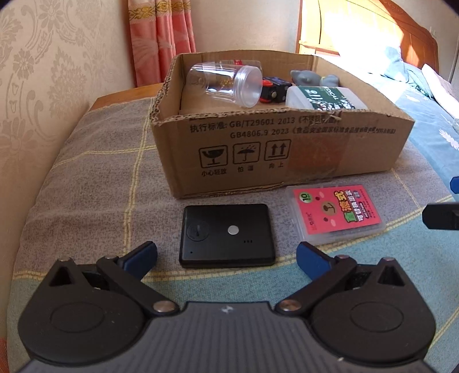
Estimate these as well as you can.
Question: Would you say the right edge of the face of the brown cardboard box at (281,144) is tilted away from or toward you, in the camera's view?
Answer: away

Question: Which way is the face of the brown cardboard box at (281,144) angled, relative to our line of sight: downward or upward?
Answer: down

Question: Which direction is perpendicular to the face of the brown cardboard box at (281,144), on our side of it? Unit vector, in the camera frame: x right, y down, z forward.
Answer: [0.17, 0.72, -0.67]

